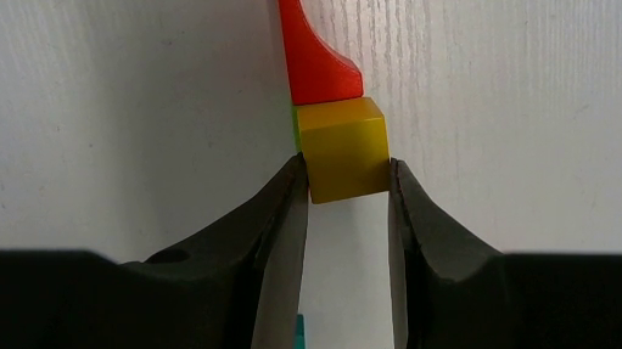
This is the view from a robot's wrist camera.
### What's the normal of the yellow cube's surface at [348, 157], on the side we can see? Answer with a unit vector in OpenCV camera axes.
x=0.02, y=0.35, z=-0.94

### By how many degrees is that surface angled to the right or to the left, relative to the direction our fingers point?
10 degrees to the right

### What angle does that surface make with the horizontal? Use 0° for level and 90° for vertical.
3 degrees

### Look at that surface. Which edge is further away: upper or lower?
the lower edge

